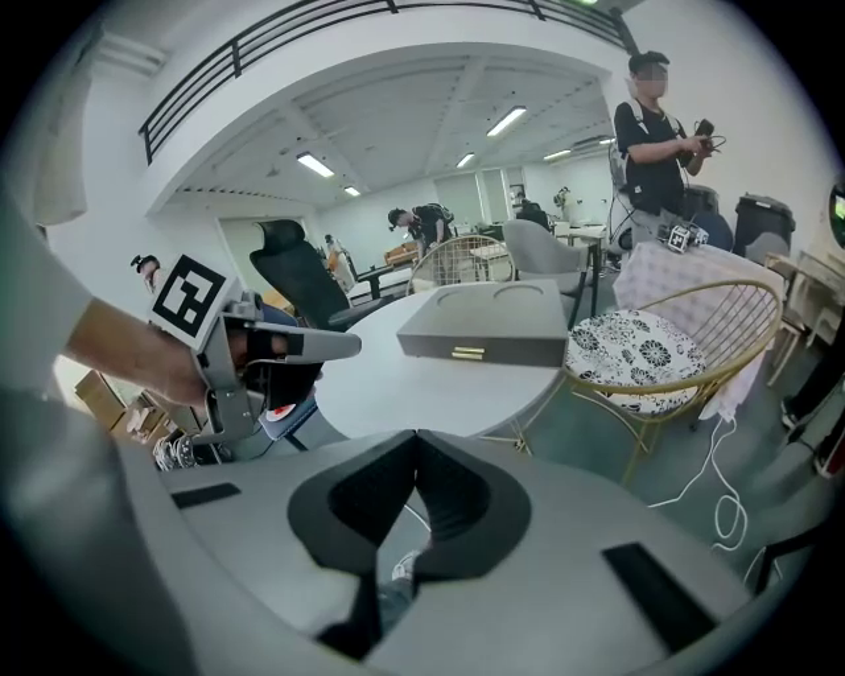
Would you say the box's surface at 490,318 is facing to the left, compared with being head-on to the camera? Yes
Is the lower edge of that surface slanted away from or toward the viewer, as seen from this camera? Toward the viewer
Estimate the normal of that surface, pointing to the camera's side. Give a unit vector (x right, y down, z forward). (-0.28, -0.82, -0.49)
